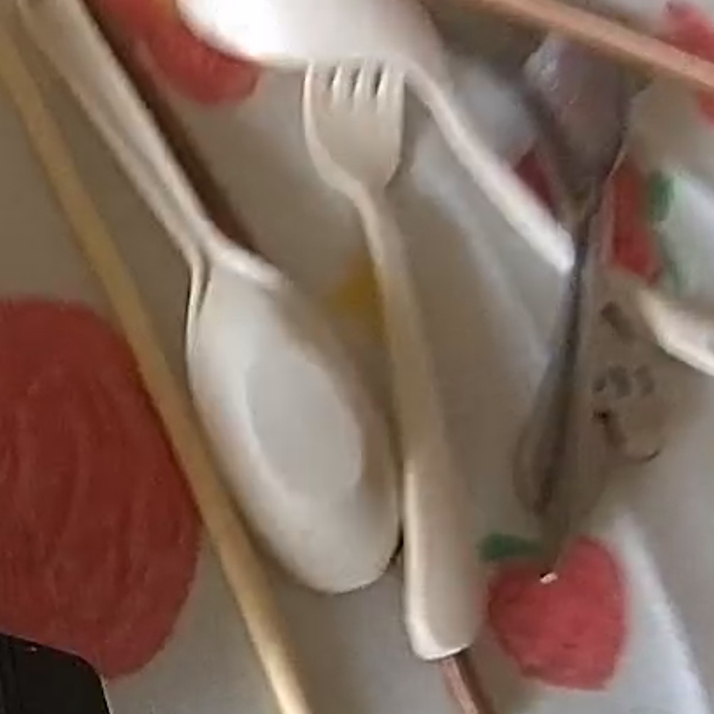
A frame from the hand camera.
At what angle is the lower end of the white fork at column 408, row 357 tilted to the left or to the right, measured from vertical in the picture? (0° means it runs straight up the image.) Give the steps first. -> Ends: lower column 457, row 657; upper column 334, row 62
Result: 12 deg right
